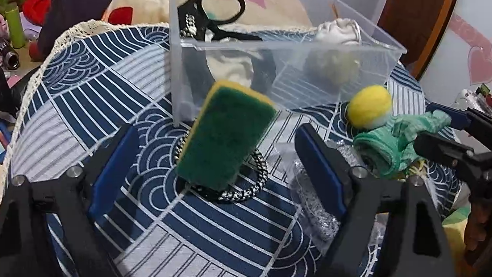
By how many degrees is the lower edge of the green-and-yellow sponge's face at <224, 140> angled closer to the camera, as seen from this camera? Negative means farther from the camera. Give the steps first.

Normal (right, down, forward): (0.10, 0.44, -0.89)
Result: -27

